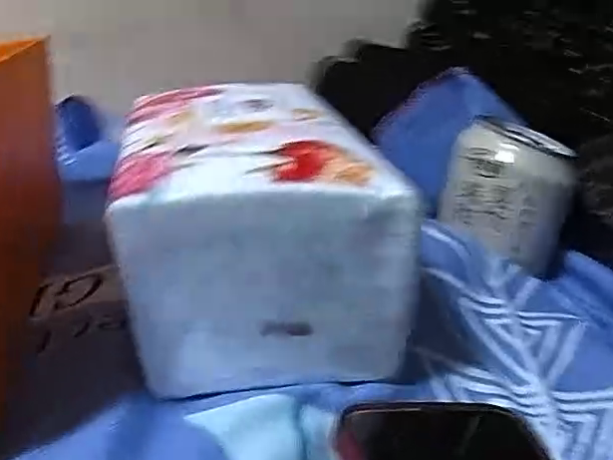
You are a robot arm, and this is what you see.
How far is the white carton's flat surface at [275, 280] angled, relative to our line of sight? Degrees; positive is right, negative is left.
10

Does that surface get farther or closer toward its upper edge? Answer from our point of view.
Closer

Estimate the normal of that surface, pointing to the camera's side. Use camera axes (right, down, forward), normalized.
x=0.19, y=0.41, z=-0.89

